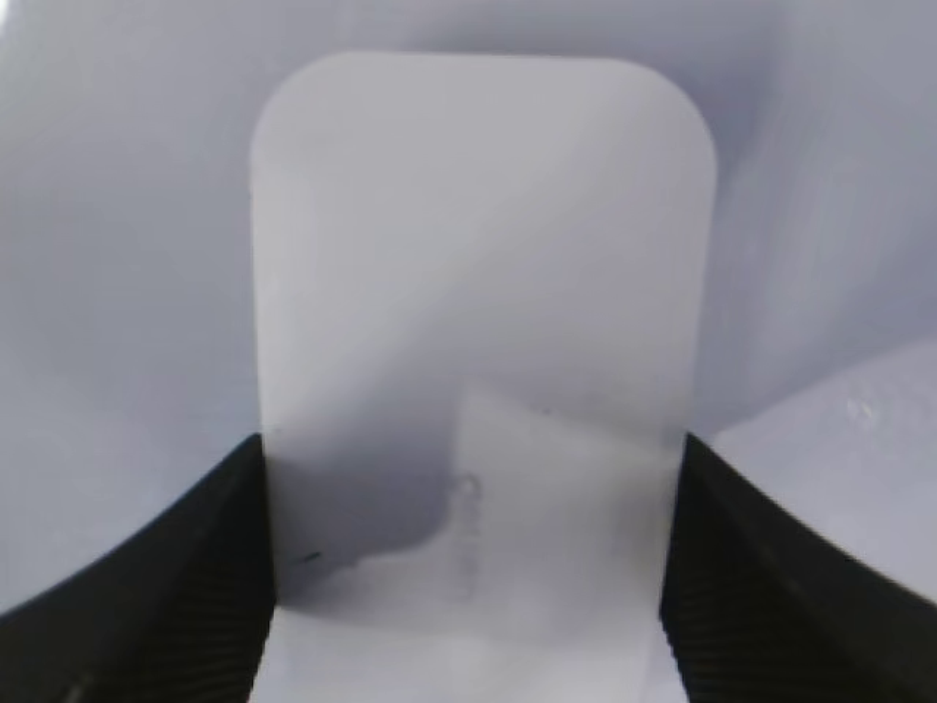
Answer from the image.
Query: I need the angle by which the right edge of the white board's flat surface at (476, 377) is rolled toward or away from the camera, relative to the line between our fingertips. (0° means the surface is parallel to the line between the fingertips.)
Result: 2 degrees toward
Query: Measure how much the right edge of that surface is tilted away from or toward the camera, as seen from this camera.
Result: 0 degrees
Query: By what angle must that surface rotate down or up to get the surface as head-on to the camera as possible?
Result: turn it 20 degrees up
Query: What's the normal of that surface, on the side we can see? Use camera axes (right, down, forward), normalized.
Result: x=-0.02, y=0.31, z=-0.95
